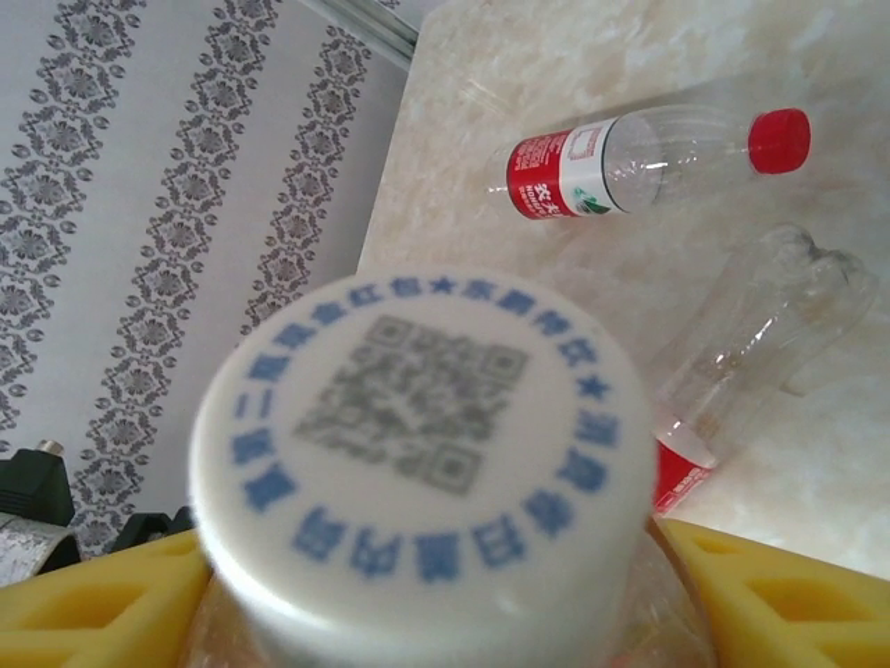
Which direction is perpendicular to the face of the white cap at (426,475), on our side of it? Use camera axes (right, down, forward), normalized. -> (-0.02, -0.66, -0.75)
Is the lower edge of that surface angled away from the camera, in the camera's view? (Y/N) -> N
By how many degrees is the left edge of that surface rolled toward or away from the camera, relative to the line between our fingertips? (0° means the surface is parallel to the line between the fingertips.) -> away from the camera by 1 degree
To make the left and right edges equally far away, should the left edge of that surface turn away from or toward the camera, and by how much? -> turn it toward the camera by 3 degrees
